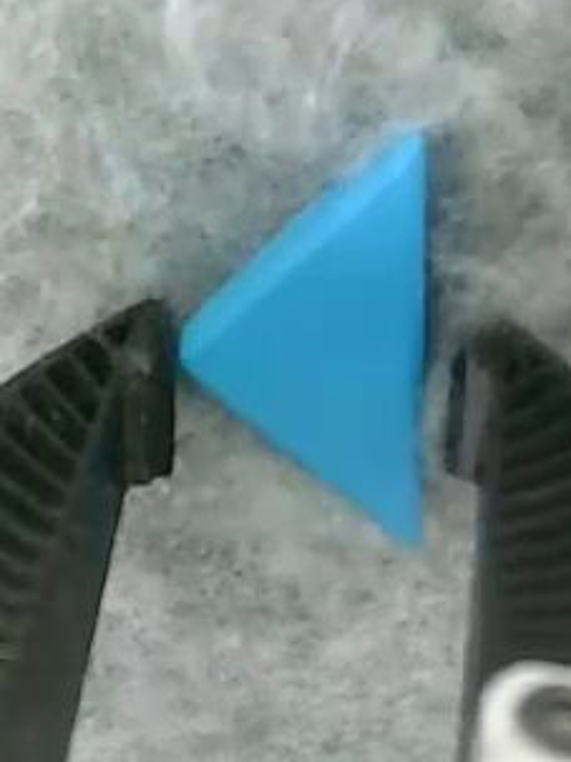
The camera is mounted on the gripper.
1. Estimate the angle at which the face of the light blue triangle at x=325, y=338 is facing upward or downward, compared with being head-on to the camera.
down by 30 deg
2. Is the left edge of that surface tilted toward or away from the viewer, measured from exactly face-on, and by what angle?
toward by 2 deg
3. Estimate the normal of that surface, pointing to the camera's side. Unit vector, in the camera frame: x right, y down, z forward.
(0.00, 0.53, -0.85)
